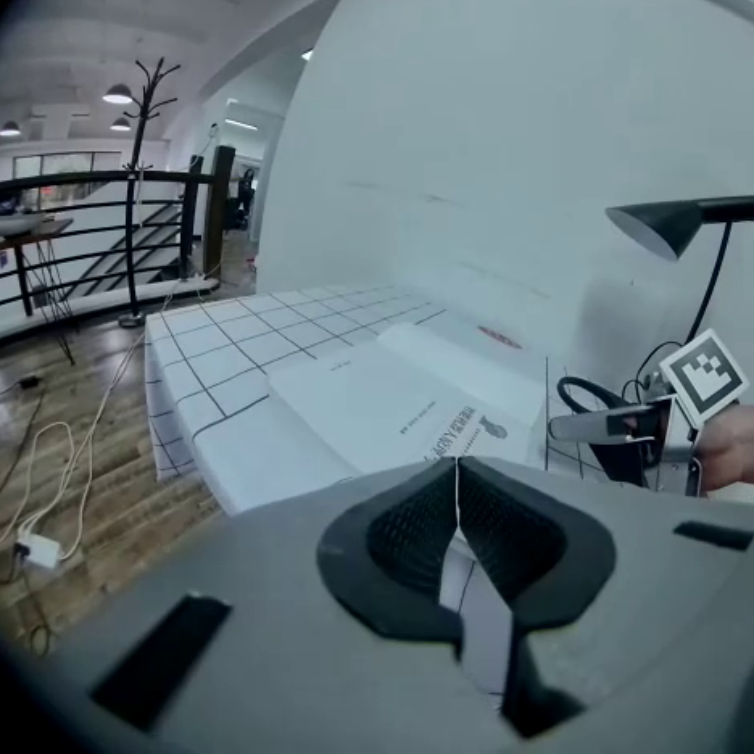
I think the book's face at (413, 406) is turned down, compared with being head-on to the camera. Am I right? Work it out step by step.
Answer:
Normal (right, down, forward): x=0.13, y=-0.79, z=-0.60
Result: nope
